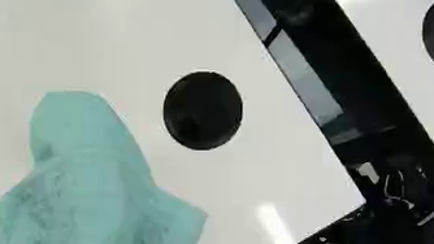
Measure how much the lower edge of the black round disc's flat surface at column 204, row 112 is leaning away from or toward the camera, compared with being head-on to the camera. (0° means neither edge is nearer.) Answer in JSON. {"direction": "toward", "degrees": 17}
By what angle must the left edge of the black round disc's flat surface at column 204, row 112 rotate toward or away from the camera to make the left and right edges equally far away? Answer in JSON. {"turn": "away", "degrees": 14}
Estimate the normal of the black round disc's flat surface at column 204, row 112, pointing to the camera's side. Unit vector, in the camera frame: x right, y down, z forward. [0.27, -0.26, -0.93]
